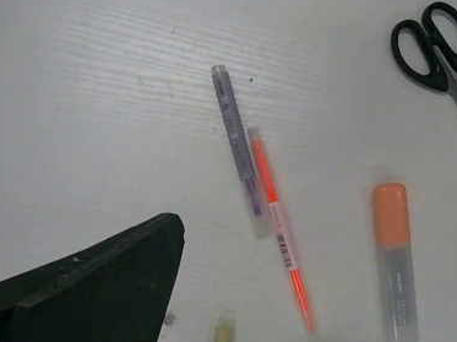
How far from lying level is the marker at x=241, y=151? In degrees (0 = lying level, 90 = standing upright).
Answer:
4°
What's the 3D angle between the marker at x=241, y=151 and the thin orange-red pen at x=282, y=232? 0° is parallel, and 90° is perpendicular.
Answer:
4°
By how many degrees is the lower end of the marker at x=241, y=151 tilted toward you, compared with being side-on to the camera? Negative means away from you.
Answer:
3
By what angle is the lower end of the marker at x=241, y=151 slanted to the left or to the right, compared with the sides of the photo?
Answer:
15° to the right
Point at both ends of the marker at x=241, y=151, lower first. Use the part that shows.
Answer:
x=263, y=235 and x=217, y=65
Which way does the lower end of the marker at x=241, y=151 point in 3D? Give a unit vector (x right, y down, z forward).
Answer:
[0.26, 0.97, -0.02]
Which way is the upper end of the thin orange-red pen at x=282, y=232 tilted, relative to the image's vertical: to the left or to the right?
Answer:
To the left
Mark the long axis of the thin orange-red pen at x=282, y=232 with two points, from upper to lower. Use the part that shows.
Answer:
x=252, y=128 and x=314, y=340
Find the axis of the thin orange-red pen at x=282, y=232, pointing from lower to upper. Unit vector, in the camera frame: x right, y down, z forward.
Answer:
[-0.27, -0.96, 0.09]
